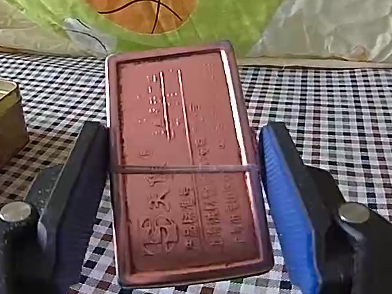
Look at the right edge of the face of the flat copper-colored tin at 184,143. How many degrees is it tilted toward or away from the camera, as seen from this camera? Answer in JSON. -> {"direction": "toward", "degrees": 3}
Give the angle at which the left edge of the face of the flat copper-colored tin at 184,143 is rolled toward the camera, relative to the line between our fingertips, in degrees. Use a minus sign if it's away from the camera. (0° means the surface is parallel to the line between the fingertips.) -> -4
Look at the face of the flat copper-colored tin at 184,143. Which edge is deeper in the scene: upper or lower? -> The upper edge.
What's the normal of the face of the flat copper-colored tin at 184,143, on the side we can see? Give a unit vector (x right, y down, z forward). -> (-0.03, -0.29, -0.96)
